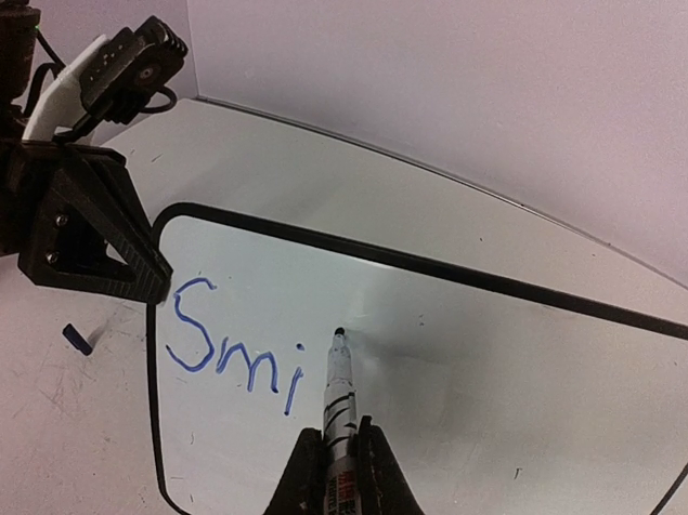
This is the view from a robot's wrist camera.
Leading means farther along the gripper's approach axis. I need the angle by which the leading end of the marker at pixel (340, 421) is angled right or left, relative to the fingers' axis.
0 deg
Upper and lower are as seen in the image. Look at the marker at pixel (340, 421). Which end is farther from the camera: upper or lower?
upper
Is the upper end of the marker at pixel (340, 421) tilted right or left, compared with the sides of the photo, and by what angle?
1 deg left
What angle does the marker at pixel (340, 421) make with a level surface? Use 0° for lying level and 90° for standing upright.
33 deg
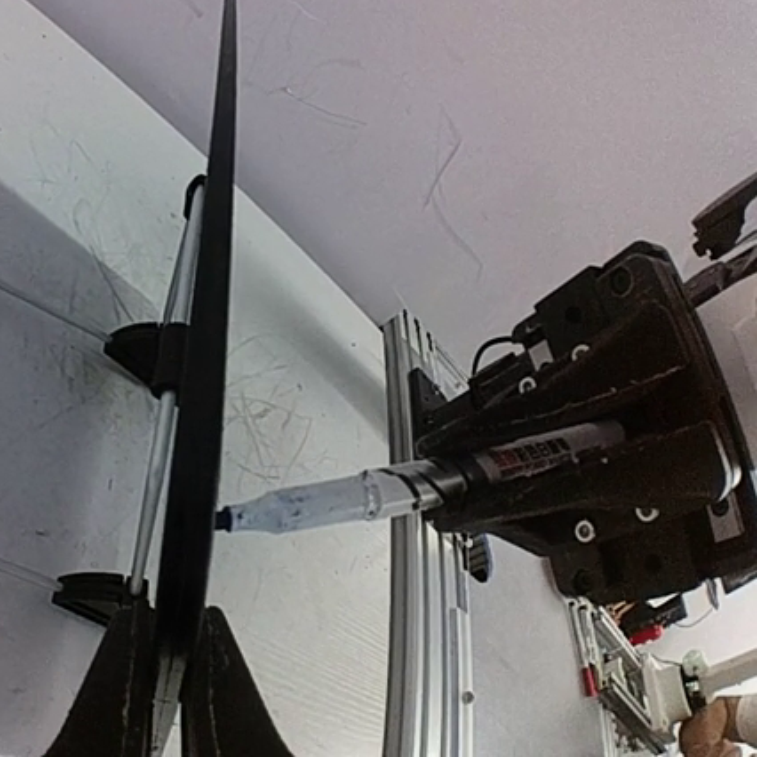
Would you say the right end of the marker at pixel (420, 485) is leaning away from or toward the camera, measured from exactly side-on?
away
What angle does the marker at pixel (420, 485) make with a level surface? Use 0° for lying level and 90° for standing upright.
29 deg
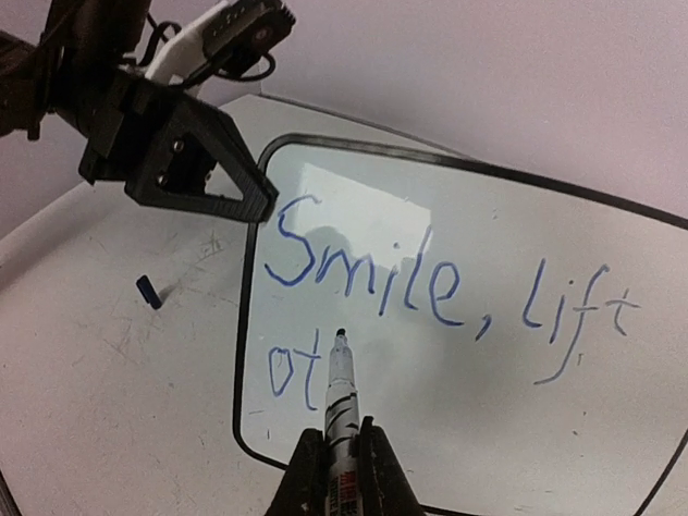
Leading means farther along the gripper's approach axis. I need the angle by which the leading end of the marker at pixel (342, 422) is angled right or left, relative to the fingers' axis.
1 deg left
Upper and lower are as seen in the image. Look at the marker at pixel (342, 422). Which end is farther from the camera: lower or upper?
upper
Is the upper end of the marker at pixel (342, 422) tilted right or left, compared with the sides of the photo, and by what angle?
2 deg left
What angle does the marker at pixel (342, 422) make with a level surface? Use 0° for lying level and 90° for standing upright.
25 deg
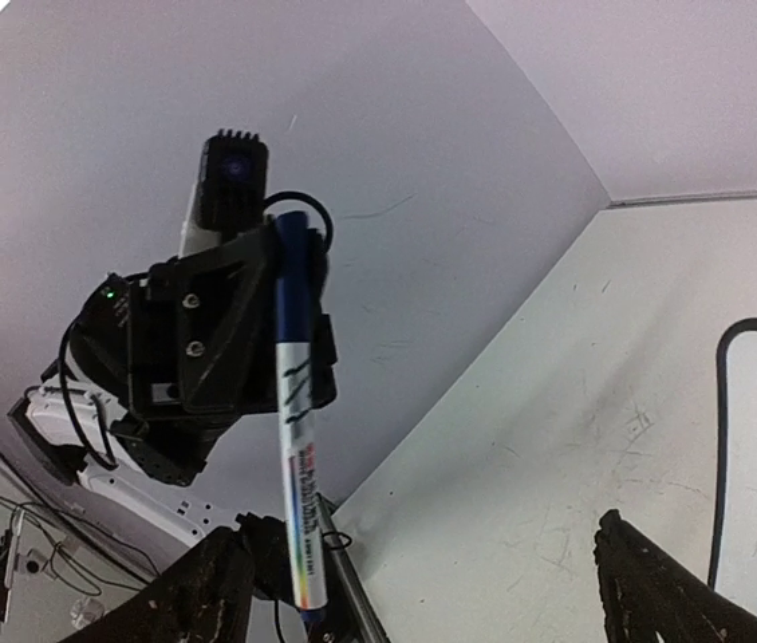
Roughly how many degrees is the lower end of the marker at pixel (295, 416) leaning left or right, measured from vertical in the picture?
2 deg right
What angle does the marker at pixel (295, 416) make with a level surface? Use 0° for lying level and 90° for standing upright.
40 deg
